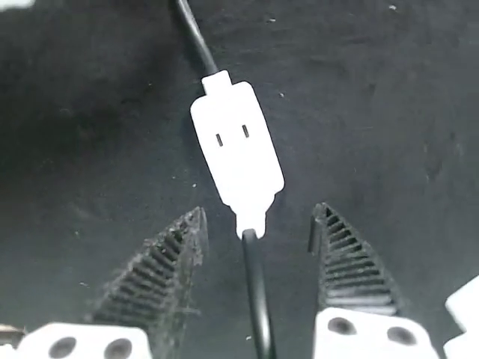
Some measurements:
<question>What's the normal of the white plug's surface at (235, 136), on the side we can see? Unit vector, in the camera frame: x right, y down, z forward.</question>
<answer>x=0.14, y=-0.04, z=-0.99</answer>
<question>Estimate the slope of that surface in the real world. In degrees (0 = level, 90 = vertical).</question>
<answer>20°</answer>
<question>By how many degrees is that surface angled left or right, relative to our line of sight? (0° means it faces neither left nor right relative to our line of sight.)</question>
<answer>8° right</answer>
